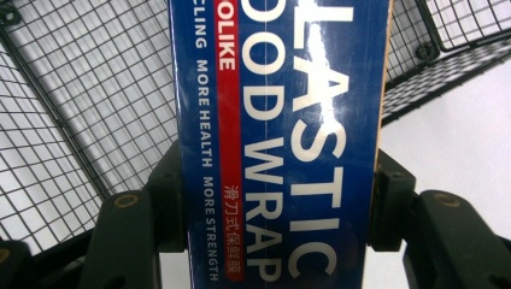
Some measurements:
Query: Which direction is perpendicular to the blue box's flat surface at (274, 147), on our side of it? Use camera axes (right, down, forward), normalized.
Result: x=0.04, y=0.25, z=-0.97
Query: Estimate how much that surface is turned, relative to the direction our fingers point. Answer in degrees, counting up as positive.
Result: 4
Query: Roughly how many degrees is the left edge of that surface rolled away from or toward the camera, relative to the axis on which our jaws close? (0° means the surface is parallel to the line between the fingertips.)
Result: 2 degrees toward
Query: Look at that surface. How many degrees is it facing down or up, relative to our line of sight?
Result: 15 degrees down
